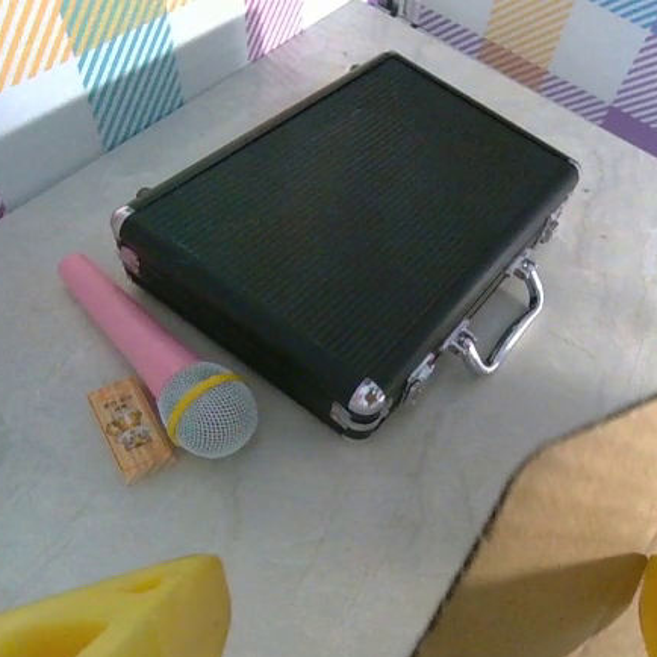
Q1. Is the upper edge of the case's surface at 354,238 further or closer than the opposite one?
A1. further

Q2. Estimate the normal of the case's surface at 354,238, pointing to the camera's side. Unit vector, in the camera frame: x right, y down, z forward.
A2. (0.09, -0.57, -0.82)

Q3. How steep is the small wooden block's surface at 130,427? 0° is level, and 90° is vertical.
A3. 2 deg

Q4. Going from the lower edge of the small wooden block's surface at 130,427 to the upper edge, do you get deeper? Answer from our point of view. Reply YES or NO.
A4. YES

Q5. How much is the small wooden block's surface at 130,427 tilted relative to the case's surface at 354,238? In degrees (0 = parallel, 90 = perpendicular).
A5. 2 deg

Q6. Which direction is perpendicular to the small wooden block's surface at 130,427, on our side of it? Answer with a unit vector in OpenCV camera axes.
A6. (0.05, -0.56, -0.83)

